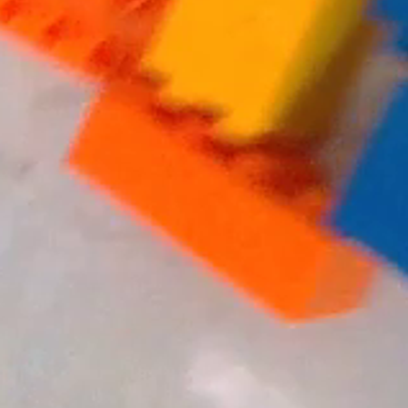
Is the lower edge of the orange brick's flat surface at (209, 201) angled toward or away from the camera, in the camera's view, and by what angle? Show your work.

Normal (right, down, forward): [-0.55, 0.00, -0.84]
Result: 0 degrees

